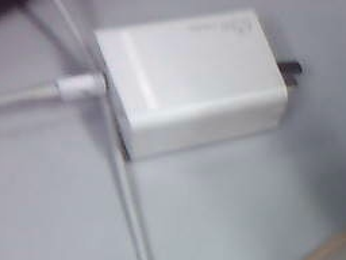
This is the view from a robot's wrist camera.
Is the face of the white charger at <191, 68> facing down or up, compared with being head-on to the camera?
up
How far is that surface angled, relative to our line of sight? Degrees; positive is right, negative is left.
8
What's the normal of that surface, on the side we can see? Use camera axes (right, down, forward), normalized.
x=0.08, y=-0.44, z=-0.89
